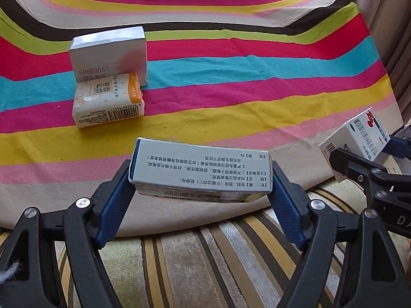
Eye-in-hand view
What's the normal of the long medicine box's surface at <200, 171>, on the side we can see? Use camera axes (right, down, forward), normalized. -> x=0.13, y=-0.34, z=-0.93
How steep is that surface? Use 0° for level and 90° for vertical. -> 12°.
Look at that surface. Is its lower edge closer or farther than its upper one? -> Closer.
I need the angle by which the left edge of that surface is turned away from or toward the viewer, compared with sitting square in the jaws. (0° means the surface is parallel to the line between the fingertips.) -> Toward by 5°.
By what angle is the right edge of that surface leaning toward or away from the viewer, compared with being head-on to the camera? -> Away by 7°.
